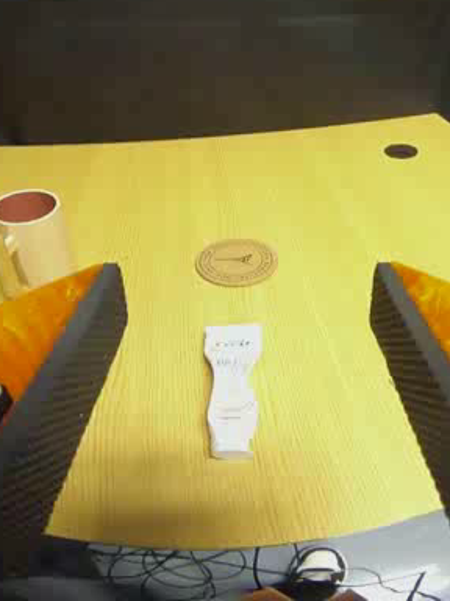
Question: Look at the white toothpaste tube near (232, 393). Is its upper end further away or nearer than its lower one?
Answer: Further away.

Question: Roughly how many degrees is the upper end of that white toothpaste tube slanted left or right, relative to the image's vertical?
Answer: Right by 1°.

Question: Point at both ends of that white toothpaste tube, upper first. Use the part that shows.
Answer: (233, 323) and (231, 461)

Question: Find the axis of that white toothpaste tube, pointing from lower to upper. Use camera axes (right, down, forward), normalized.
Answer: [0.02, -0.67, 0.74]

